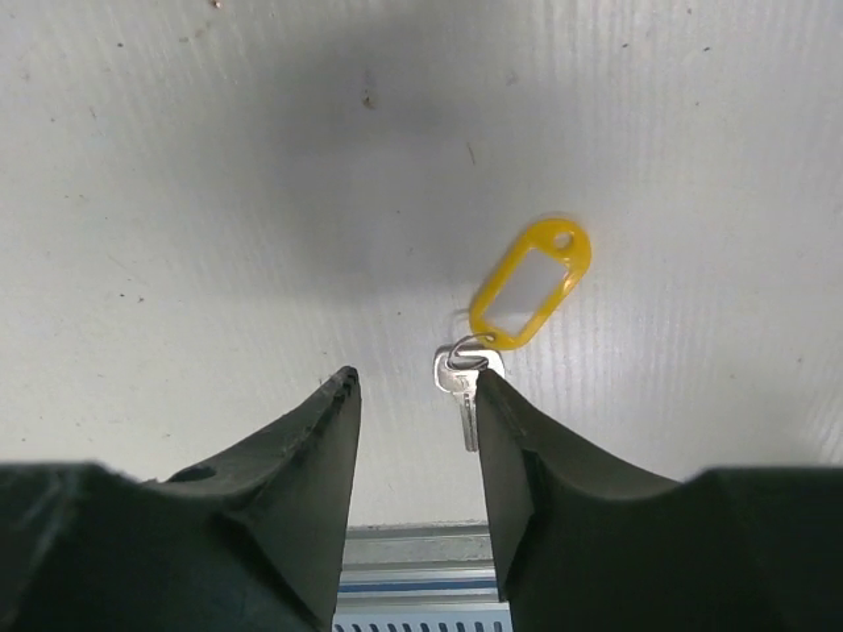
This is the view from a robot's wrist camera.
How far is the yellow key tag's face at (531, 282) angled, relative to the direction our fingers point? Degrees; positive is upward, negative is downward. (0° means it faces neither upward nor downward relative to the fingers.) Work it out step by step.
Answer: Normal (right, down, forward): x=-0.07, y=0.57, z=-0.82
Fingers: x=0.00, y=-0.77, z=0.64
Result: 15
